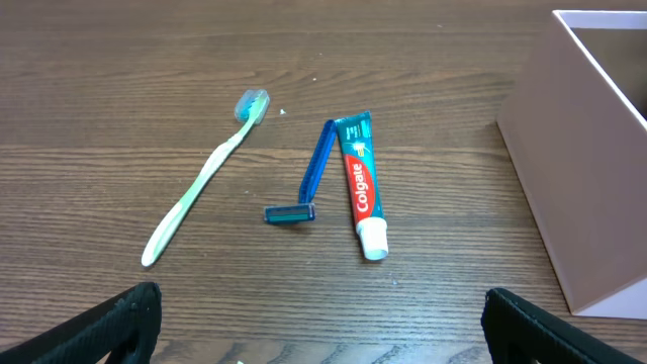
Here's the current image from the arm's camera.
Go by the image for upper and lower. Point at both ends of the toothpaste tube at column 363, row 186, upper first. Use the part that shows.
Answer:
column 350, row 114 and column 376, row 260
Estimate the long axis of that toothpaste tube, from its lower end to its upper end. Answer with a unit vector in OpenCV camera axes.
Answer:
(-0.06, -0.77, 0.64)
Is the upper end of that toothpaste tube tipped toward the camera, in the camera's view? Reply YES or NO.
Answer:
NO
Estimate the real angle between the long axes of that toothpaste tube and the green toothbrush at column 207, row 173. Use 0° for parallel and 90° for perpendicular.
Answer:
25 degrees
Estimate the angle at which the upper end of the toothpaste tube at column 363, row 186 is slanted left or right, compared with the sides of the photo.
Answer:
10 degrees left
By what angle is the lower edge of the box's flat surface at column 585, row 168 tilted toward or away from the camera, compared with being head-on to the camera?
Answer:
5 degrees toward
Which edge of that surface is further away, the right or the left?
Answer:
left
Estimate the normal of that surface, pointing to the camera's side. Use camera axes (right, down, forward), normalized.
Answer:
(-1.00, -0.05, 0.06)
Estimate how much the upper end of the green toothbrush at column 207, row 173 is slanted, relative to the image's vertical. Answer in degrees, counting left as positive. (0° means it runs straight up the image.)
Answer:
-37
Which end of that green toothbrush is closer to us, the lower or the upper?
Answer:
lower
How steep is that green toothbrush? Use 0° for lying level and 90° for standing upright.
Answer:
2 degrees
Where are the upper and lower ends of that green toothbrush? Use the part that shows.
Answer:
column 268, row 92 and column 140, row 264
